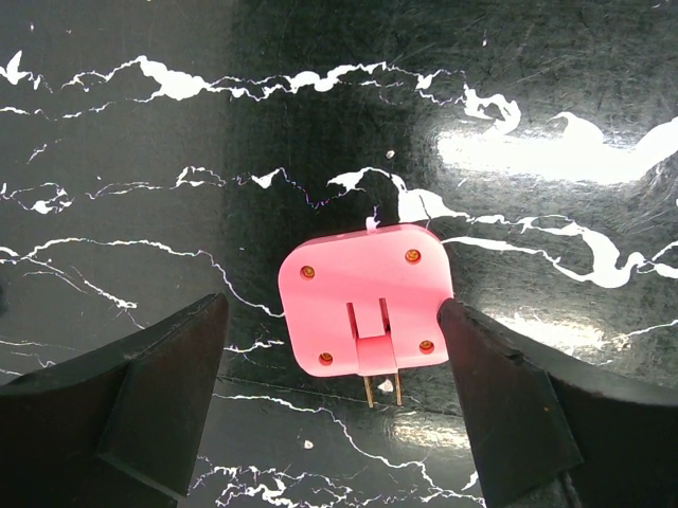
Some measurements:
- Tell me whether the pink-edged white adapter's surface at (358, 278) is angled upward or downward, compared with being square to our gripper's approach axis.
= up
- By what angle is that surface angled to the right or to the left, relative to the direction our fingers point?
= 7° left
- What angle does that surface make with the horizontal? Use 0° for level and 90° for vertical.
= 2°
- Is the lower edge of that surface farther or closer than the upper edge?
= farther
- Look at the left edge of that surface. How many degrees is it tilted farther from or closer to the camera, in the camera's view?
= 4° farther
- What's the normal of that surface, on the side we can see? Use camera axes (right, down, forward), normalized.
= x=-0.11, y=0.23, z=-0.97
